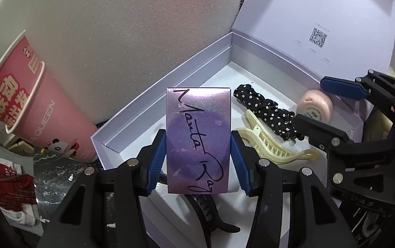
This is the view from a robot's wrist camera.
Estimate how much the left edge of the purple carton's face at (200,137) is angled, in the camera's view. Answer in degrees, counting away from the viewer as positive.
-2
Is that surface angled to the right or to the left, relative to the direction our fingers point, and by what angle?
0 deg
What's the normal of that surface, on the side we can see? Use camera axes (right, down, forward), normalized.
x=0.02, y=0.03, z=-1.00
